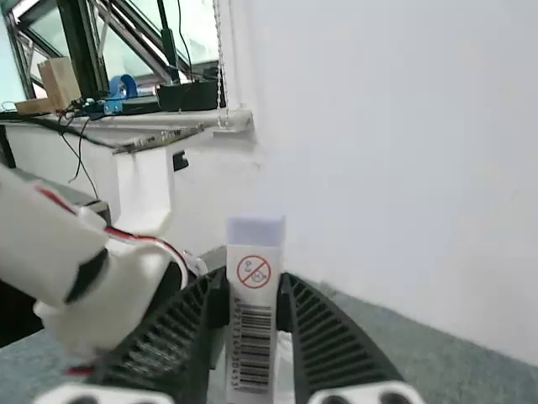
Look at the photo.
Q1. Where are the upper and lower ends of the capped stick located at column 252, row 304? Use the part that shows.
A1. column 254, row 218 and column 250, row 403

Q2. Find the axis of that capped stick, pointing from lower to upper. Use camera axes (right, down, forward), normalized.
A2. x=0.03, y=-0.99, z=-0.11

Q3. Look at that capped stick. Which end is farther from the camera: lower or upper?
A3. lower

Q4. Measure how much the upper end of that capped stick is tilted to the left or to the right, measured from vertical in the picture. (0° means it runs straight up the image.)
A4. right by 1°

